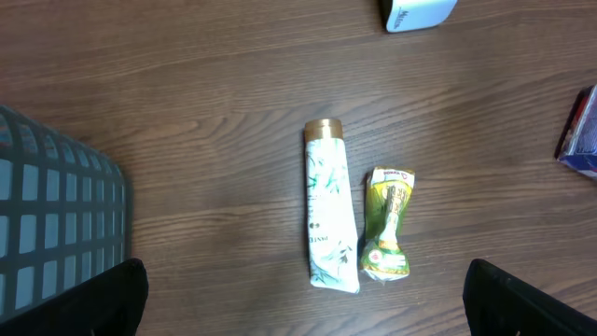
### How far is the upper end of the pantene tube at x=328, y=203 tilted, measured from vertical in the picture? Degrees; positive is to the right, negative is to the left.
-4

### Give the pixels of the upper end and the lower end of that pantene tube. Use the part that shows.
x=322, y=119 and x=334, y=293

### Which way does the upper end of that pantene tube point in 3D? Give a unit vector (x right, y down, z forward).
(-0.06, -0.99, 0.13)

